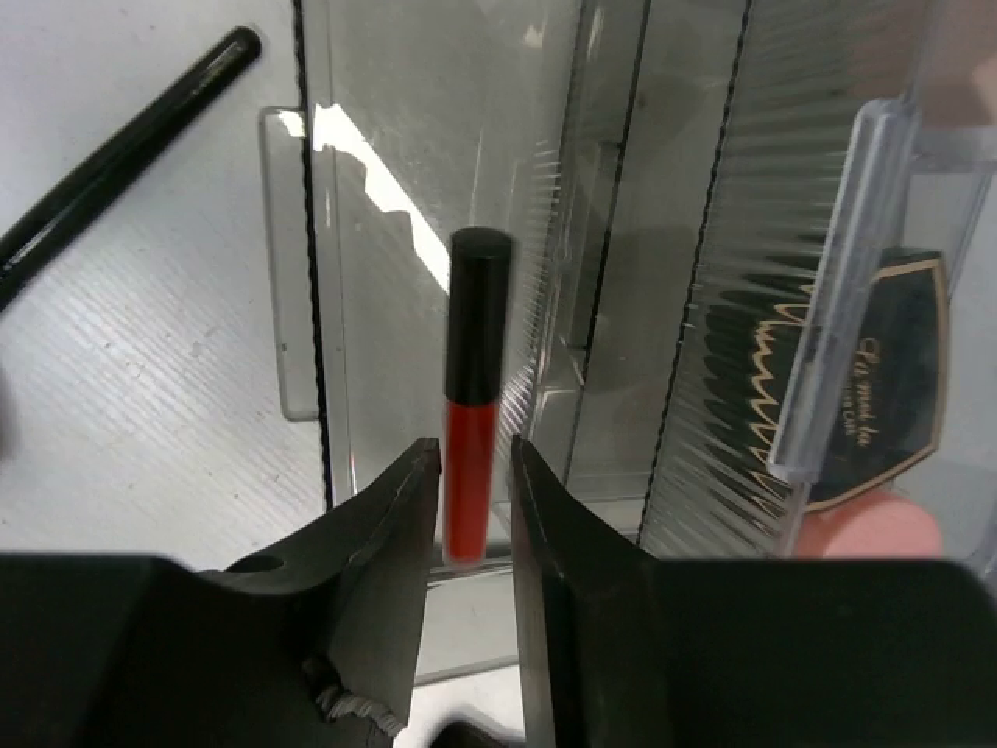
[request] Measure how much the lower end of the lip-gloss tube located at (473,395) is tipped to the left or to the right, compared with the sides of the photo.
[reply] 4 degrees left.
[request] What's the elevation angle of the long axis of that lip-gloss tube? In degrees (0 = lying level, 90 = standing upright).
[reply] 19 degrees.
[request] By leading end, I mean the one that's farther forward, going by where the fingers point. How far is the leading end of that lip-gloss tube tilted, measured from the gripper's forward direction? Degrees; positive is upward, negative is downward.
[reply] 75
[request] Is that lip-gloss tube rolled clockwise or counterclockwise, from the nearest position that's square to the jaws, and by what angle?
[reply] 4 degrees CW.
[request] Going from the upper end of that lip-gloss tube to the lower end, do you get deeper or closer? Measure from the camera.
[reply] Deeper.
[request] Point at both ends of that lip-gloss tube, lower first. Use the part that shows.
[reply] (463,565) and (483,228)
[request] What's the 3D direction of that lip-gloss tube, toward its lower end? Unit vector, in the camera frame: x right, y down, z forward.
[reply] x=-0.07, y=0.82, z=0.57
